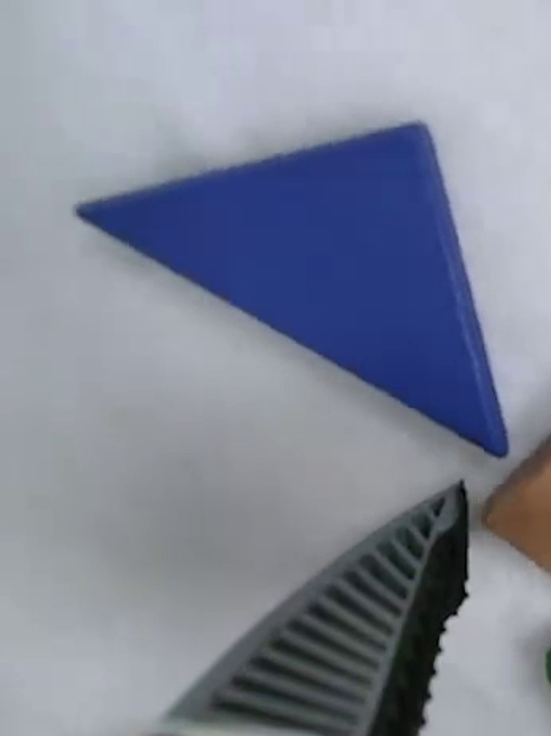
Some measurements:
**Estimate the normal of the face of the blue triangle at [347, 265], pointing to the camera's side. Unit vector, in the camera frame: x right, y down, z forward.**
(-0.30, 0.35, -0.89)

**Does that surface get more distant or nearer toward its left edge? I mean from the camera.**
more distant

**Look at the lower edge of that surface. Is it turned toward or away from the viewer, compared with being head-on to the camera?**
away

